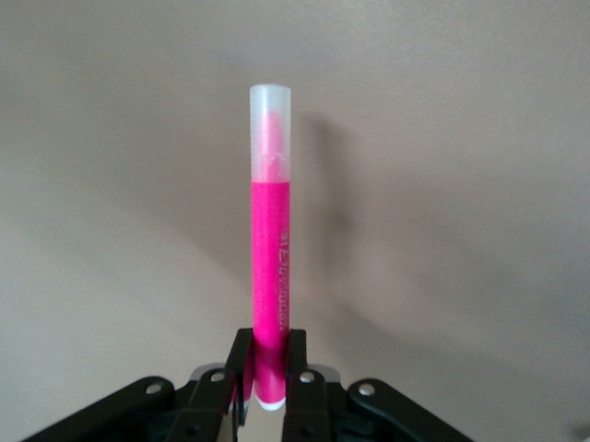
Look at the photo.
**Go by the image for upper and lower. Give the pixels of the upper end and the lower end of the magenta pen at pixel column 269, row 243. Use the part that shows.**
column 271, row 84 and column 268, row 410

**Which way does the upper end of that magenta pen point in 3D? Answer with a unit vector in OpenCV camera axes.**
x=0.02, y=-0.99, z=-0.13

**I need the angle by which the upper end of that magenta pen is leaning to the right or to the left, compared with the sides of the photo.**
1° to the right

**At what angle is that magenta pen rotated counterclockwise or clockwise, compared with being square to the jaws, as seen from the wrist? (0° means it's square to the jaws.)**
2° clockwise

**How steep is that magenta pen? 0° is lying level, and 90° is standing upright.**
11°

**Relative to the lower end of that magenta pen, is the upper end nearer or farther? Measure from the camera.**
nearer

